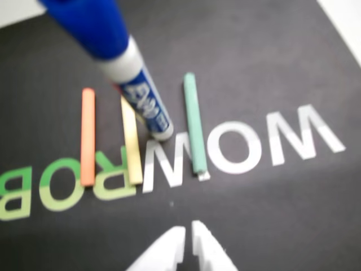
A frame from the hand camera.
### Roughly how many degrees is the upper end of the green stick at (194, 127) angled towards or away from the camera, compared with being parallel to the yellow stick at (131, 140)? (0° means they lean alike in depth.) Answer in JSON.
{"direction": "away", "degrees": 1}

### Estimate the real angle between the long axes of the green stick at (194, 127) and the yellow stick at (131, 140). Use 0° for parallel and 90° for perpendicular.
6°

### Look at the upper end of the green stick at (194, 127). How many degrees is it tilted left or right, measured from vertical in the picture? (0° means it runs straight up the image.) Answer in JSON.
{"direction": "left", "degrees": 8}

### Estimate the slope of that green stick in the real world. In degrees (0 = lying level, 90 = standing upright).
0°

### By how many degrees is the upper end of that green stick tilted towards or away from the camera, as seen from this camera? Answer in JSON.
{"direction": "away", "degrees": 22}

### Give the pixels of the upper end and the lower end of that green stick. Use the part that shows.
(187, 72) and (202, 180)

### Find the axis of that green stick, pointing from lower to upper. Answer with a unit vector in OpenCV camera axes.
x=-0.10, y=-0.94, z=0.32

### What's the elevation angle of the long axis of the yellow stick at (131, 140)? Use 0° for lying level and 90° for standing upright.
0°

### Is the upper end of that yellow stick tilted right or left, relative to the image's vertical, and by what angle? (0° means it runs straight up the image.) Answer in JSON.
{"direction": "left", "degrees": 7}

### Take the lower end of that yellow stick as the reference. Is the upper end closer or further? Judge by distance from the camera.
further

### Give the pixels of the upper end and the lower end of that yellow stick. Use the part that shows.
(125, 95) and (137, 184)

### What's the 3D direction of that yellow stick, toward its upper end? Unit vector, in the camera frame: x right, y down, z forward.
x=-0.20, y=-0.93, z=0.32

